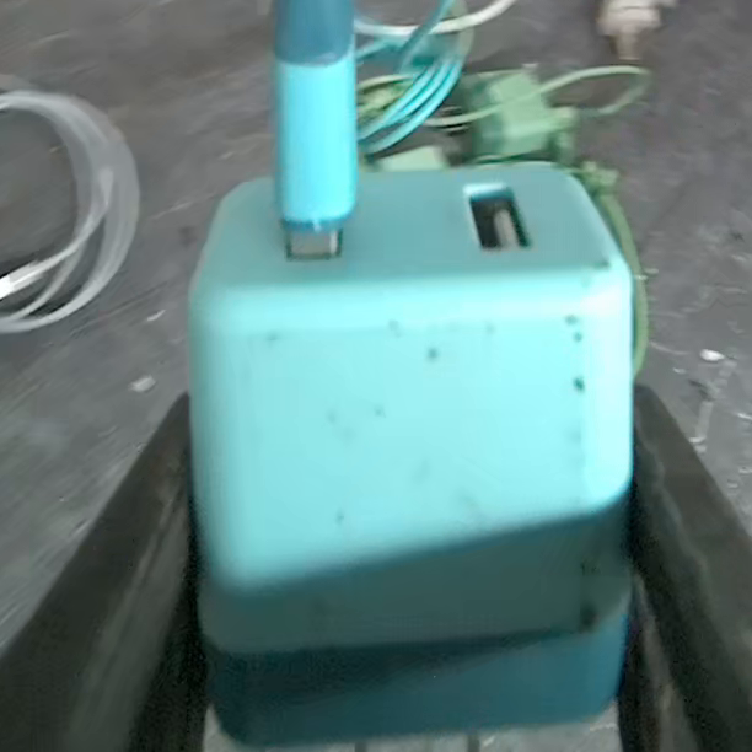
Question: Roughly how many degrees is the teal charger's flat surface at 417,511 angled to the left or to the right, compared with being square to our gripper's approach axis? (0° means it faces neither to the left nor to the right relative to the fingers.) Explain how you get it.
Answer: Normal (right, down, forward): (0.02, 0.50, -0.87)
Fingers: (0.03, -0.78, 0.63)
Result: 4° right

